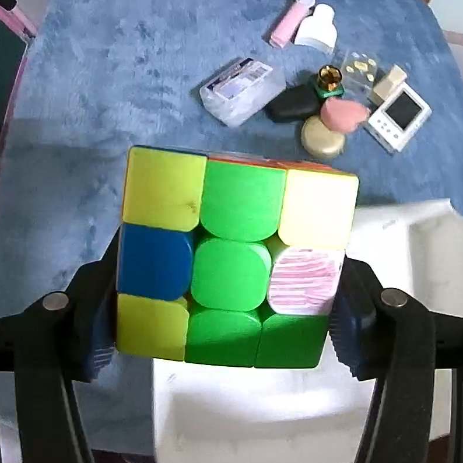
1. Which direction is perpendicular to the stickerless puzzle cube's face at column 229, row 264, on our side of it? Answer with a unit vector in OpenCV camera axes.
[0.03, 0.26, -0.97]
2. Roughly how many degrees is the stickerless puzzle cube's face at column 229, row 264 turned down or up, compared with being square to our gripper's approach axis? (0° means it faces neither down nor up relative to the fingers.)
up by 15°
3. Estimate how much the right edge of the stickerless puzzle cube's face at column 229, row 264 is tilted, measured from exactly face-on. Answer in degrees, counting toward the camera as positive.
-2
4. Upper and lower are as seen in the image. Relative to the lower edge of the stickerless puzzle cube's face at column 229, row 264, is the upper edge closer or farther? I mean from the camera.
closer
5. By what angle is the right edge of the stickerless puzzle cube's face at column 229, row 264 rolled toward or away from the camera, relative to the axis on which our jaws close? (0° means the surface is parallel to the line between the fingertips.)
toward the camera by 1°
